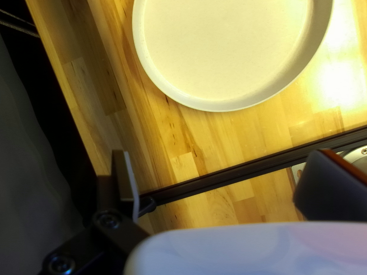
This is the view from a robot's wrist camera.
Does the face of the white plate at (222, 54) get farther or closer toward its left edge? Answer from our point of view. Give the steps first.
Normal (right, down, forward): [0.15, 0.19, -0.97]
Result: closer

